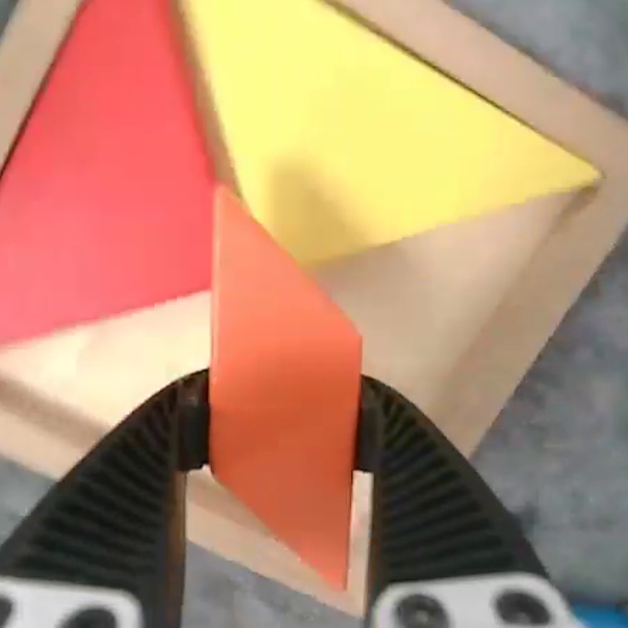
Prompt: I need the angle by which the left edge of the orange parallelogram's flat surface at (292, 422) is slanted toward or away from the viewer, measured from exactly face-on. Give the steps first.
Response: Normal (right, down, forward): (0.05, 0.16, -0.99)
Result: 1 deg toward

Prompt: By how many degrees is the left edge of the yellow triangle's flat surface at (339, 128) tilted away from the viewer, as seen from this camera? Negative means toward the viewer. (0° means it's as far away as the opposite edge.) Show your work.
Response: Normal (right, down, forward): (0.05, 0.29, -0.96)
Result: -5

